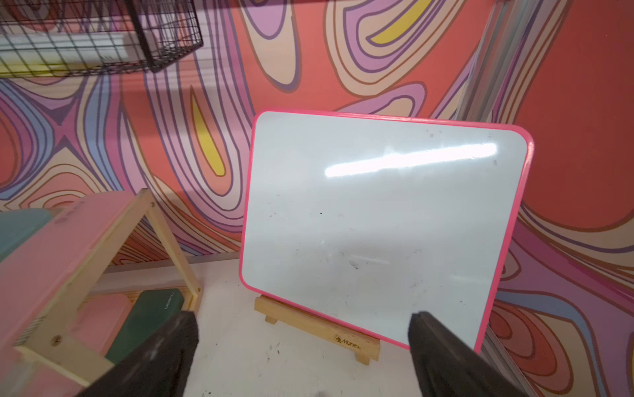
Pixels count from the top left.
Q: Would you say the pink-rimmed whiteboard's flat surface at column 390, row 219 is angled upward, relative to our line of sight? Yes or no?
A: no
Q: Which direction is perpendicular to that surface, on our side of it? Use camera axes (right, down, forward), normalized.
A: [-0.29, 0.09, -0.95]
